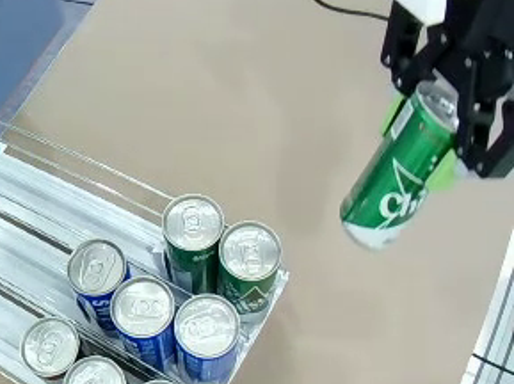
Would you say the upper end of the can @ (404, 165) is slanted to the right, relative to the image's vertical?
Yes
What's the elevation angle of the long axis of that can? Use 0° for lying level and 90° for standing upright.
64 degrees
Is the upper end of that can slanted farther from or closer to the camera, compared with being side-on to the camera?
Closer
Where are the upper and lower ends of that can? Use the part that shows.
(445, 86) and (359, 243)
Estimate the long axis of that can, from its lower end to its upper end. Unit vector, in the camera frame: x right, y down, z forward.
(0.32, -0.72, -0.62)
